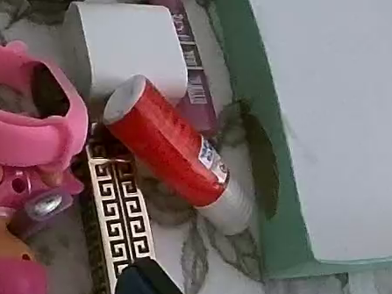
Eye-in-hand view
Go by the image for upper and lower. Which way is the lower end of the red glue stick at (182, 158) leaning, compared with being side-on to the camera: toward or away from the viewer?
away
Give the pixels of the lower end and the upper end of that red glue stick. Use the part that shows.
(245, 229) and (116, 90)
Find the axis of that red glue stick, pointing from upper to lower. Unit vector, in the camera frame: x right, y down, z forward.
[0.60, 0.62, 0.50]
